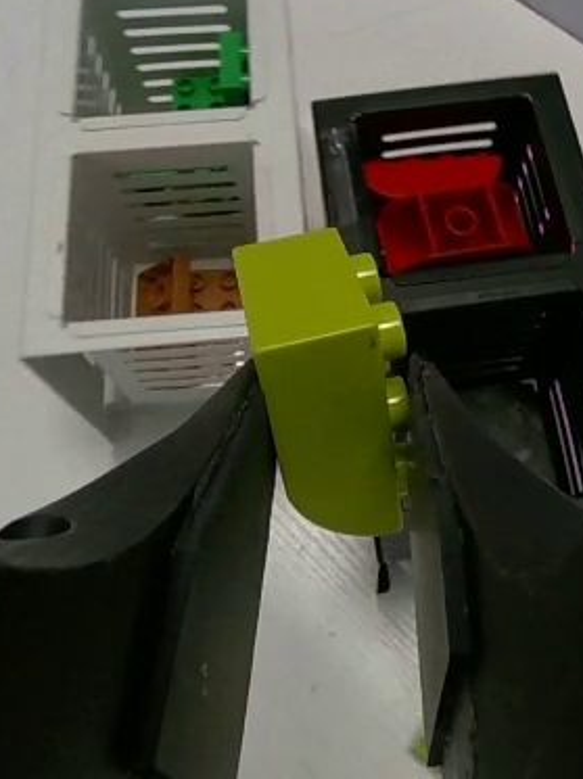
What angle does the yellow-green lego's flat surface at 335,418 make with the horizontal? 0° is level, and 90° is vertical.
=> 59 degrees.
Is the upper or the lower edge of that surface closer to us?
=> The upper edge.
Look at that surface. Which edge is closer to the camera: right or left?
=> The left edge.
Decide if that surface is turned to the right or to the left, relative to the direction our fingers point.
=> Right.
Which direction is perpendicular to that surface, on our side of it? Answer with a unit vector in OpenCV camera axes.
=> x=0.12, y=0.64, z=-0.76
